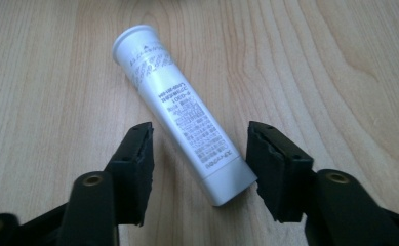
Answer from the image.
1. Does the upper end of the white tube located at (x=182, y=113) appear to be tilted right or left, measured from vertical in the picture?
left
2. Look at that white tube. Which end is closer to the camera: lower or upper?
the lower end
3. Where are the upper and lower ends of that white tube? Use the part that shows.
(x=125, y=30) and (x=238, y=194)
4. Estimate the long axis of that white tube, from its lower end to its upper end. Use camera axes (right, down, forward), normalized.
x=-0.56, y=-0.80, z=0.21
